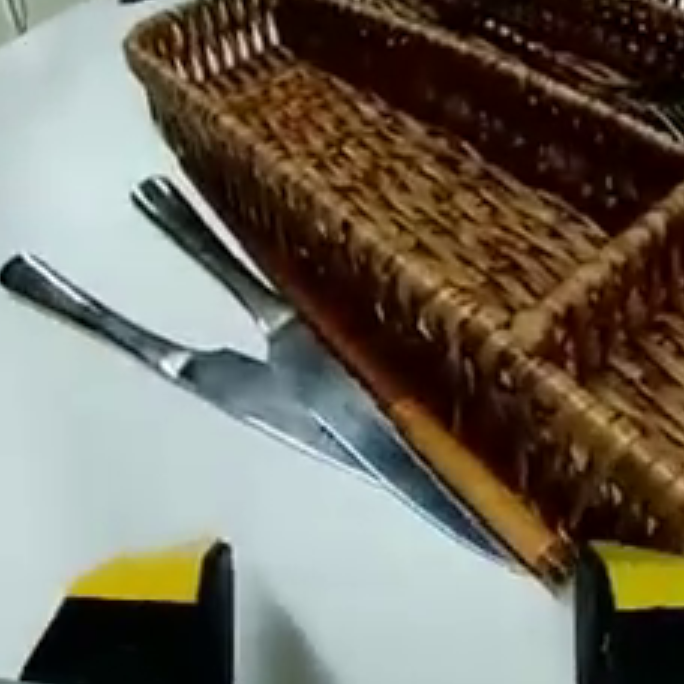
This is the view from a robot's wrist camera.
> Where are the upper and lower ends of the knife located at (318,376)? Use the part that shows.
(150,174) and (495,568)
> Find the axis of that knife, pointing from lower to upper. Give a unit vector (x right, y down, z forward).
[-0.55, -0.58, 0.60]
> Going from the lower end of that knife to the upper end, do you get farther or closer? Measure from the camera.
Farther
